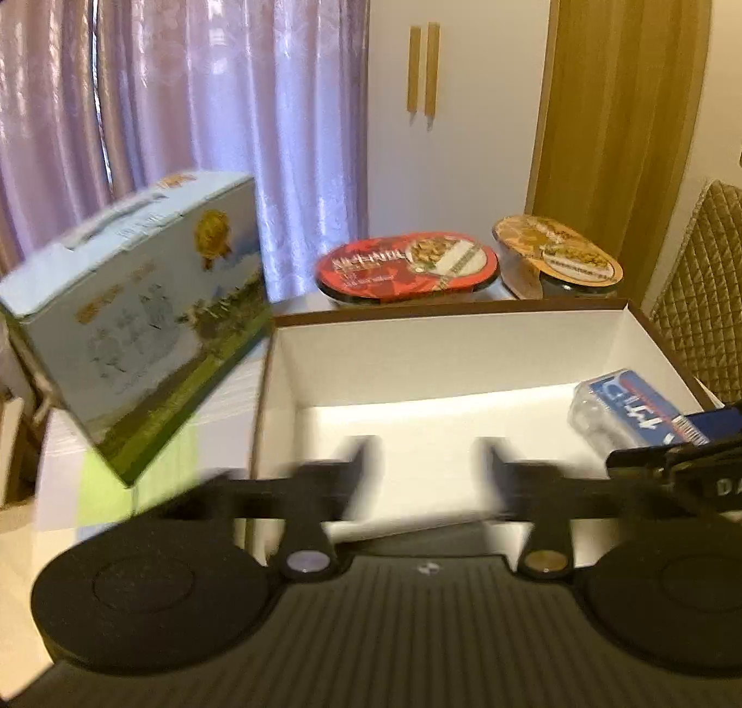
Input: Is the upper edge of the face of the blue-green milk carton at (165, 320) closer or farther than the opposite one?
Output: closer
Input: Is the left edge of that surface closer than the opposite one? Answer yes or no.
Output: yes
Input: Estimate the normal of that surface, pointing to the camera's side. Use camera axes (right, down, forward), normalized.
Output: [0.90, 0.29, -0.33]
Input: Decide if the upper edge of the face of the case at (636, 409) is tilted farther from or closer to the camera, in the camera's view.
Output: farther
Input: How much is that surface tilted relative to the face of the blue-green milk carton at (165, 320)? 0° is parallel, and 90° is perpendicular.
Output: 87°
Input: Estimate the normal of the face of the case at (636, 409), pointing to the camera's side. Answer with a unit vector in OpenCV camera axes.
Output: [0.01, -0.83, -0.56]
